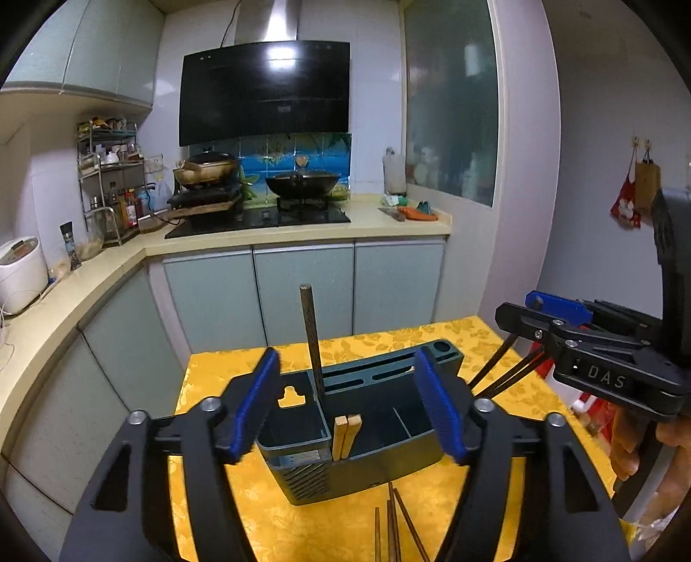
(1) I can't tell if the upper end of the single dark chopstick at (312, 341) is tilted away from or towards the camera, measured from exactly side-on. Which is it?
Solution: Towards
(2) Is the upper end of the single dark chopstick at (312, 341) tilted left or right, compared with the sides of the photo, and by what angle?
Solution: 9° left
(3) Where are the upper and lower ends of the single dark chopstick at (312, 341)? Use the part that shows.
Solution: (304, 284) and (322, 398)
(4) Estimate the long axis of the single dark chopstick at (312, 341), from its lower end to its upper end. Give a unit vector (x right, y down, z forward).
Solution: x=-0.06, y=-0.93, z=-0.37
